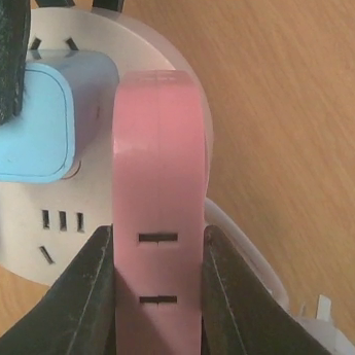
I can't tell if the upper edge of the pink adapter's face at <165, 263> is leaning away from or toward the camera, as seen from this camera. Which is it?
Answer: Toward
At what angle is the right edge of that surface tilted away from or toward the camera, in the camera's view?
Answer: 2 degrees away
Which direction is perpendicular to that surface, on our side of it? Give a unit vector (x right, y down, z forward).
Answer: x=0.07, y=0.28, z=-0.96
